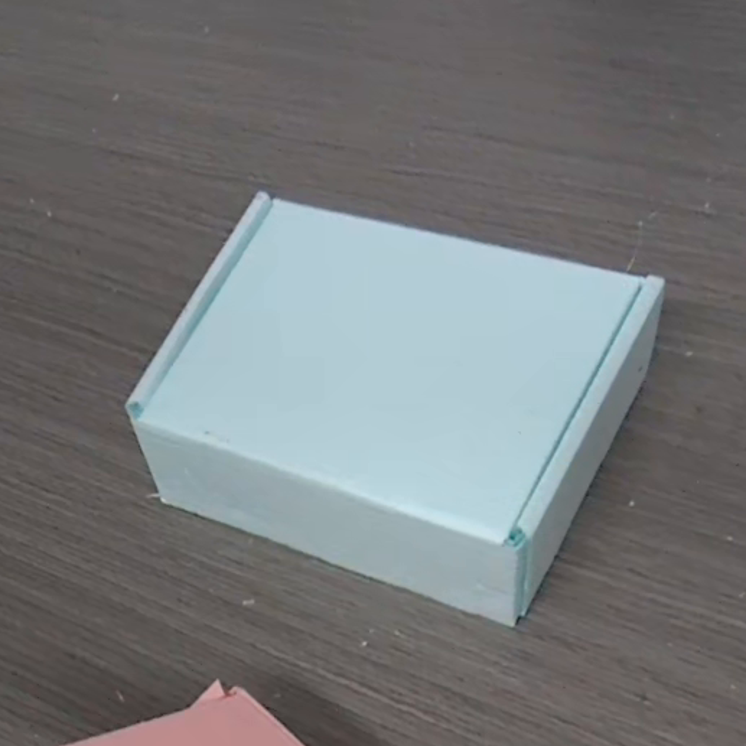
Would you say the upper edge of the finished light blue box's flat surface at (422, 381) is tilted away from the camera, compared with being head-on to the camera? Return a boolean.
True
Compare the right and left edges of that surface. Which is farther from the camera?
Left
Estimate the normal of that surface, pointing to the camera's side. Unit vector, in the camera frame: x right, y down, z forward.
(-0.15, -0.68, -0.71)
